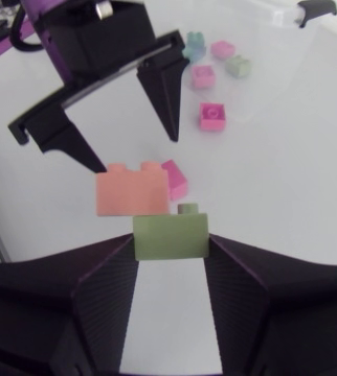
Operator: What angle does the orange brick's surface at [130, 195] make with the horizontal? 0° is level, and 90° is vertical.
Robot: 21°
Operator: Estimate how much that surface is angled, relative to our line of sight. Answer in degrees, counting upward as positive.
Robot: 4
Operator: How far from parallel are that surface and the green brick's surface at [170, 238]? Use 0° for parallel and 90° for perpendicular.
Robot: 6°
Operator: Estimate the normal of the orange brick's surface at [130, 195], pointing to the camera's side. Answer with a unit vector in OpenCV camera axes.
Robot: (0.03, -0.10, -0.99)
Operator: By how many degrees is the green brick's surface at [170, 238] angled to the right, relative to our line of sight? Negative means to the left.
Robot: -4
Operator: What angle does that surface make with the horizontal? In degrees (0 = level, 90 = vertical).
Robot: 22°
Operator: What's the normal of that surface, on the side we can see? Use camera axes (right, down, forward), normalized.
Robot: (-0.07, -0.07, -0.99)
